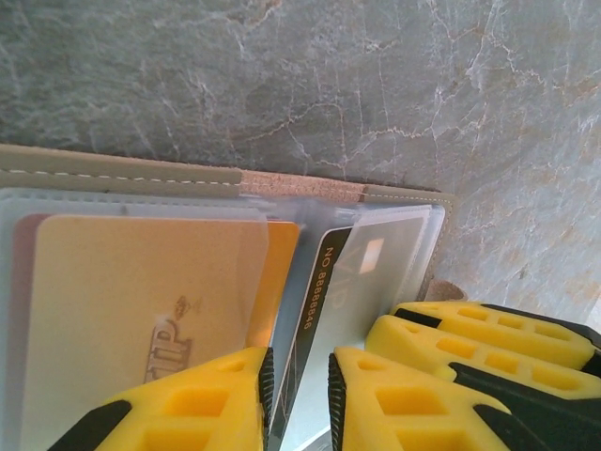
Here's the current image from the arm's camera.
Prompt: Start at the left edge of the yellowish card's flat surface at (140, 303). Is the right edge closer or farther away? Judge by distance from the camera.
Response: farther away

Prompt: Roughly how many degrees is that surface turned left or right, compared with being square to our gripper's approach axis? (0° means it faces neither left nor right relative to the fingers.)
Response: right by 37 degrees

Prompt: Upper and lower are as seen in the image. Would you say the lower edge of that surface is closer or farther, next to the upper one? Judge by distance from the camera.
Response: farther

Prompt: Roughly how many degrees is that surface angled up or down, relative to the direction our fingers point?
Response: down by 3 degrees

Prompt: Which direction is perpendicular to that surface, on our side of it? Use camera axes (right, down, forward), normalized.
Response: (0.60, 0.37, -0.71)

